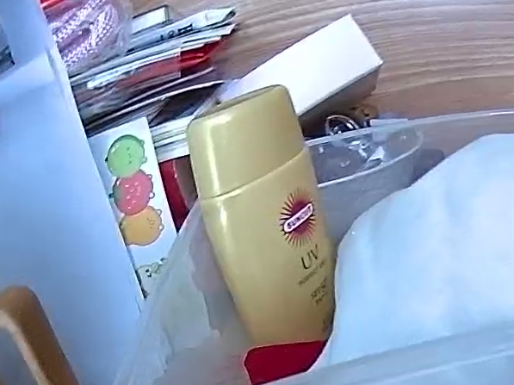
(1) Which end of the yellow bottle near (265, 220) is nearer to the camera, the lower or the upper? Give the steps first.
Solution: Ends: lower (296, 347); upper (243, 94)
Axis, upper to lower (right, down, forward): [0.23, 0.95, 0.21]
Result: upper
